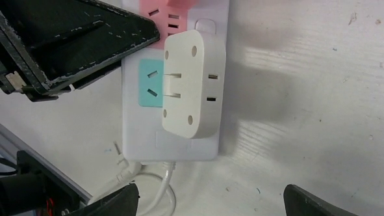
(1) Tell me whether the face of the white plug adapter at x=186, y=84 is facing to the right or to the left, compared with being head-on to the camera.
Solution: To the left
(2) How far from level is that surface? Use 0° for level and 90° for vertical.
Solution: 19 degrees
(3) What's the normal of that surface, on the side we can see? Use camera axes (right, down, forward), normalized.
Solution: (-0.85, -0.02, -0.53)
